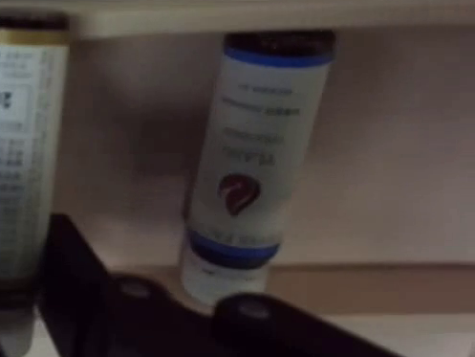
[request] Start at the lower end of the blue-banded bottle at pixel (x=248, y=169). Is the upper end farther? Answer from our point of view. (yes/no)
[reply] no
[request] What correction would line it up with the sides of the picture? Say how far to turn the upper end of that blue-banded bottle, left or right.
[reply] turn it 15° left
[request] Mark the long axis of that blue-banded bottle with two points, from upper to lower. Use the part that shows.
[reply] (x=287, y=25) and (x=211, y=307)
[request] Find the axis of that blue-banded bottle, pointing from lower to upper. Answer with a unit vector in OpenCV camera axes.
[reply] [0.21, -0.89, -0.40]
